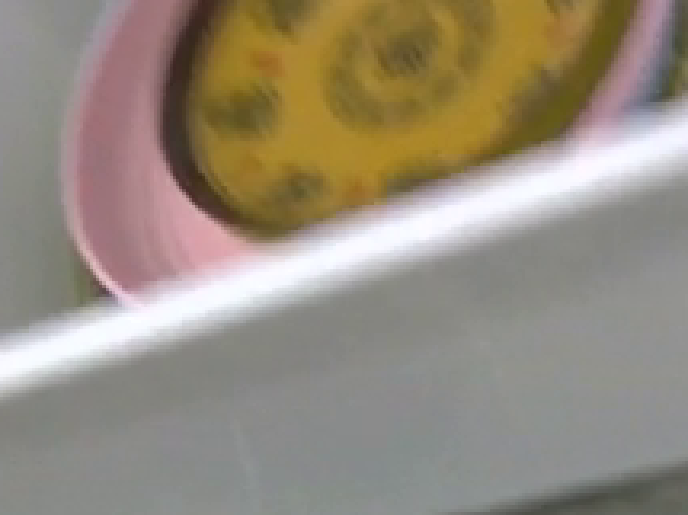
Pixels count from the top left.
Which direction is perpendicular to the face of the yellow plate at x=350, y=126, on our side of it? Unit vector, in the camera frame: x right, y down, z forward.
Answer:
x=-0.46, y=-0.60, z=-0.65
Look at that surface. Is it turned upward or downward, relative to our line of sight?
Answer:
upward
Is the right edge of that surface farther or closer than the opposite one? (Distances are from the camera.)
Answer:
closer
